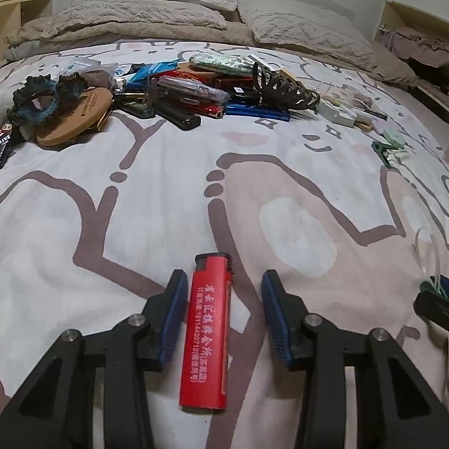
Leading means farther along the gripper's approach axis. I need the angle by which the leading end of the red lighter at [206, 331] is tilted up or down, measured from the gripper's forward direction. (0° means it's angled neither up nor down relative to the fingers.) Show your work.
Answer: Ends: upper [214, 252]; lower [199, 408]
Axis, lower to upper (right, down, forward): (0.06, -0.77, 0.63)
Fingers: (-0.02, -0.29, 0.96)
Result: 34° up
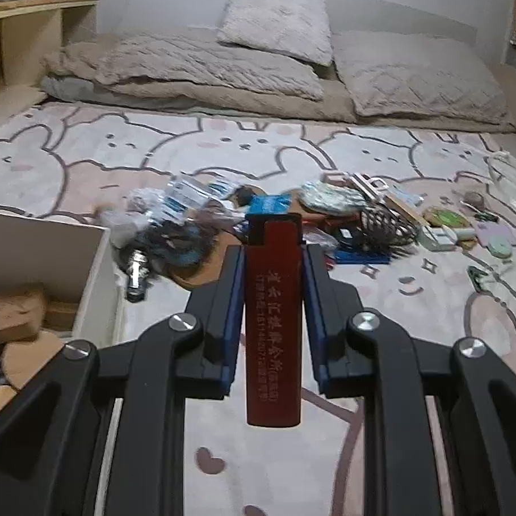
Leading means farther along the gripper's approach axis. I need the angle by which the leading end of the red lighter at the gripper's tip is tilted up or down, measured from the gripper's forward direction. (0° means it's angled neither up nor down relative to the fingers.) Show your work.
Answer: Ends: upper [271, 213]; lower [275, 428]
Axis, lower to upper (right, down, forward): (-0.02, -1.00, -0.05)
Fingers: (0.02, -0.50, 0.87)
Result: 63° up
